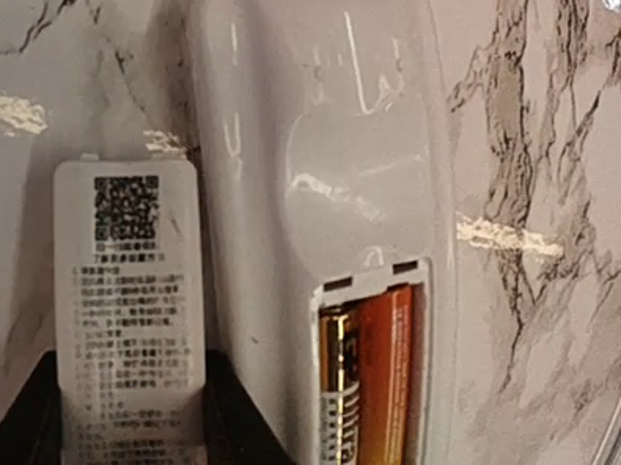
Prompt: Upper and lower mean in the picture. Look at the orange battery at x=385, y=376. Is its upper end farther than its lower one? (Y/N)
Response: N

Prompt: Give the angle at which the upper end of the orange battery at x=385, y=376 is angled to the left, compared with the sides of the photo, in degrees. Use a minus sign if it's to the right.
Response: -2

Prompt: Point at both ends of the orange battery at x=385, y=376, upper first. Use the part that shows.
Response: x=386, y=288 and x=379, y=464

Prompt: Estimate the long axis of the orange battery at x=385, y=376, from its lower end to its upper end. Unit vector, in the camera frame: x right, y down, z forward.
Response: [-0.08, -0.97, -0.21]

